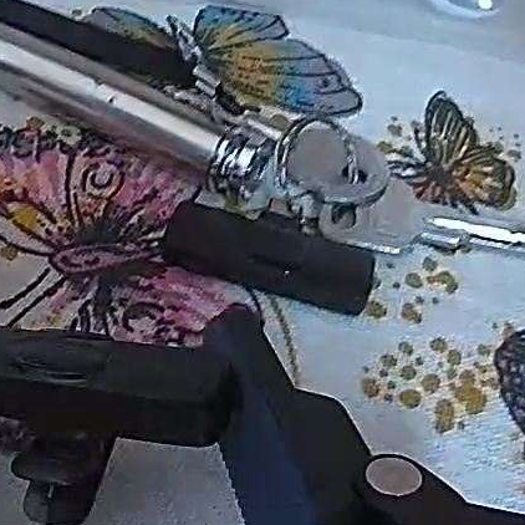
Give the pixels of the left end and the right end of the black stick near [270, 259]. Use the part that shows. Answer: [166, 226] and [373, 292]
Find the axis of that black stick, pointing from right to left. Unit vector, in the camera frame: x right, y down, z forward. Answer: [-0.94, -0.31, 0.11]
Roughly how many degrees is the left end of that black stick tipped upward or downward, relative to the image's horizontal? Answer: up by 18°
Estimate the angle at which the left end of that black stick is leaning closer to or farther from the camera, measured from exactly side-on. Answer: farther by 6°
